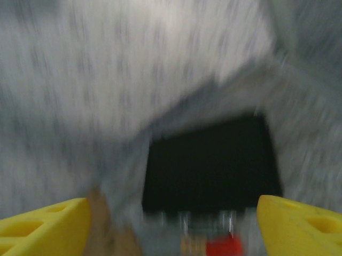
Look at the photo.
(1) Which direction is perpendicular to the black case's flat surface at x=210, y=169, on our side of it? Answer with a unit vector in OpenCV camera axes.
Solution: x=-0.55, y=-0.47, z=-0.69
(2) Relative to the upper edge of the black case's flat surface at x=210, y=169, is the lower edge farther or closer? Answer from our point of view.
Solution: Closer.
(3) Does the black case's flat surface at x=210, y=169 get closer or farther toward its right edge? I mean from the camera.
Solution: Closer.
